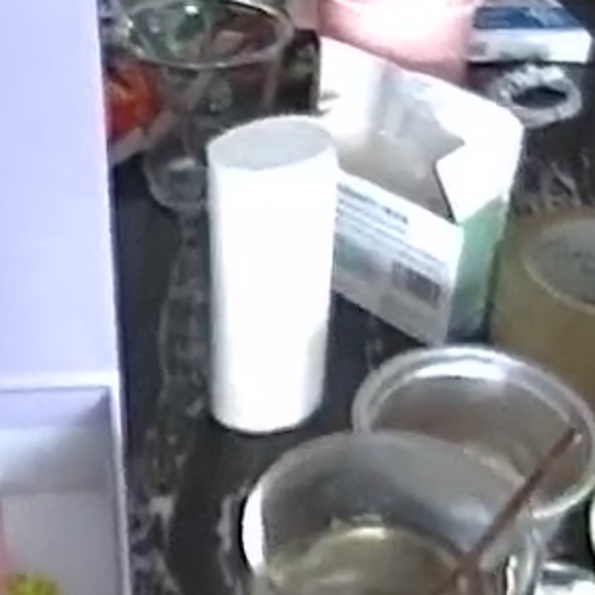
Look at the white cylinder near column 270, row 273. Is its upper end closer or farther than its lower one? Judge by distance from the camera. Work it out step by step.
Ends: upper column 275, row 114; lower column 262, row 433
Axis, lower to upper (right, down, forward): [0.06, -0.84, -0.55]
Result: closer
